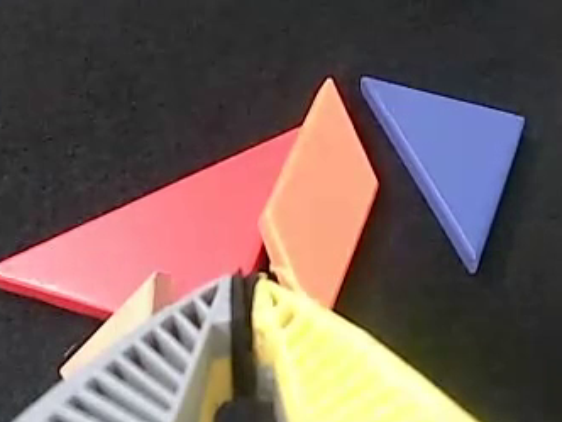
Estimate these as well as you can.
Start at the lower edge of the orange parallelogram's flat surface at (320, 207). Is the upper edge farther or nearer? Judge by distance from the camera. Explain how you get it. Normal (right, down, forward): [0.56, -0.29, -0.78]
Result: farther
